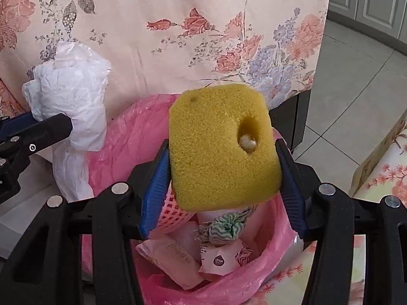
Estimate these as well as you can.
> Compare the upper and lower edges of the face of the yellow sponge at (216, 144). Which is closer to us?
the lower edge
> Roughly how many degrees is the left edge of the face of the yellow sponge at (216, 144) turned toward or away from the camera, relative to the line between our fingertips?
away from the camera by 5 degrees
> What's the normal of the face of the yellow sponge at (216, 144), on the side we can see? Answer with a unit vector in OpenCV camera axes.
(-0.15, -0.37, -0.91)
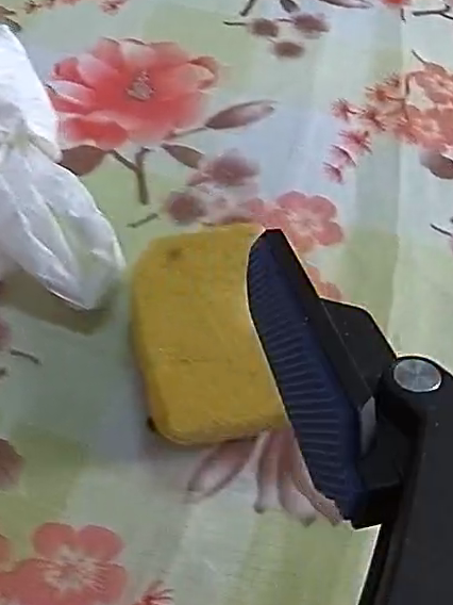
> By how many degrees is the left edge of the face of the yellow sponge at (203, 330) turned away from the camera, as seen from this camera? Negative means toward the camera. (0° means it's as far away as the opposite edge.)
-1
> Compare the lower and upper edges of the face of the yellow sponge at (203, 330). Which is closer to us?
the lower edge
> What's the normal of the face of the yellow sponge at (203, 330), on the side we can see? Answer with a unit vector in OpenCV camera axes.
(0.04, -0.47, -0.88)
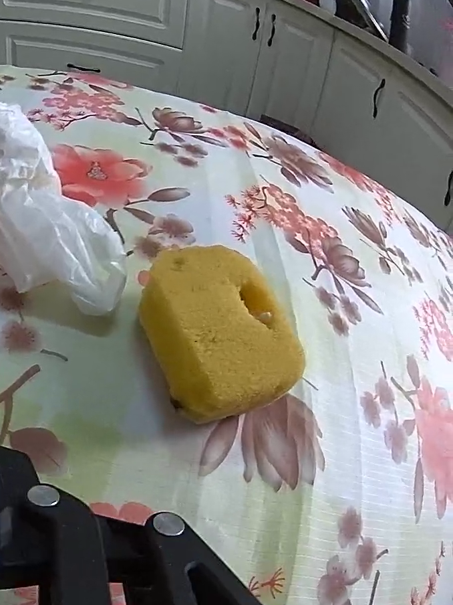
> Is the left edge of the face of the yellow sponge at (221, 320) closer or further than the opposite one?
closer
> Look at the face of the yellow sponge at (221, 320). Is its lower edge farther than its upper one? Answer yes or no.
no
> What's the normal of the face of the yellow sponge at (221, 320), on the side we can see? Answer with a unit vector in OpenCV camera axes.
(0.36, -0.65, -0.67)
